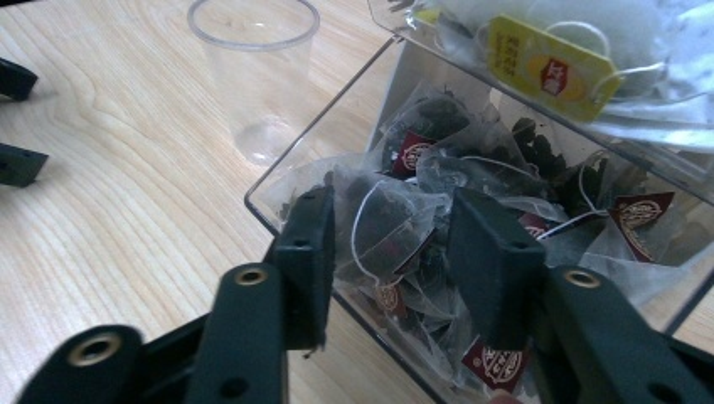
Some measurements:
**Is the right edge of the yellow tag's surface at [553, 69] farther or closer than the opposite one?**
Closer.

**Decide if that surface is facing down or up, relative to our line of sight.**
Down.

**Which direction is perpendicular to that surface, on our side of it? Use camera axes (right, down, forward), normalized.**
x=-0.68, y=0.73, z=-0.10

